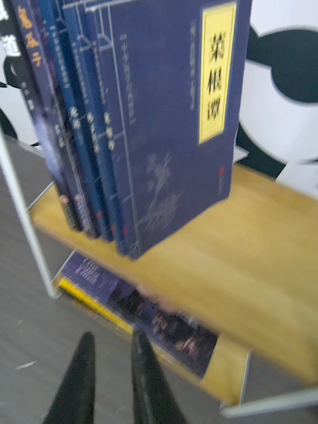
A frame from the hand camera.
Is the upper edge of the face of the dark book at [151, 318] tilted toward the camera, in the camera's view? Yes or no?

no

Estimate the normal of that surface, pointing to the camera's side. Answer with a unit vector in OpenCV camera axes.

(0.17, -0.54, -0.83)

